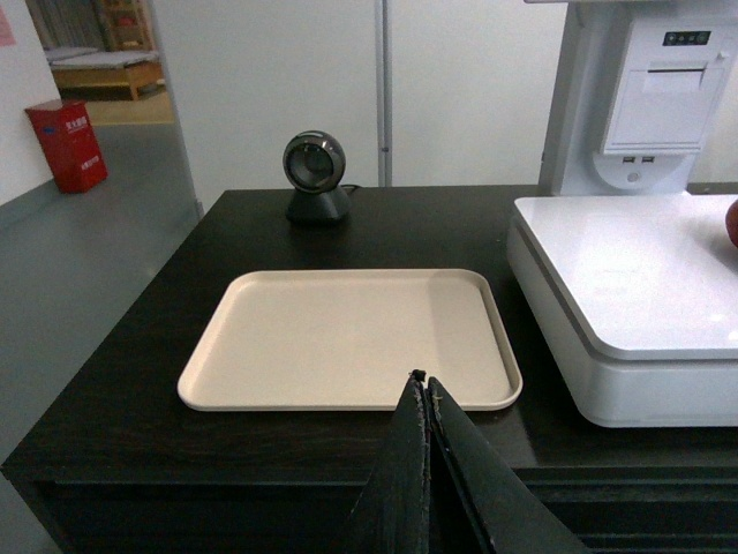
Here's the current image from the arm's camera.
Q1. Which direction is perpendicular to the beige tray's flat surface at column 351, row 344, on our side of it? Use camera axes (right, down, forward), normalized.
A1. (-0.05, -0.85, -0.52)

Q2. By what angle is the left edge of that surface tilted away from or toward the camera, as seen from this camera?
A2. 7° away

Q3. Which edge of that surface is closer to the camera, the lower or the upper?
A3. lower

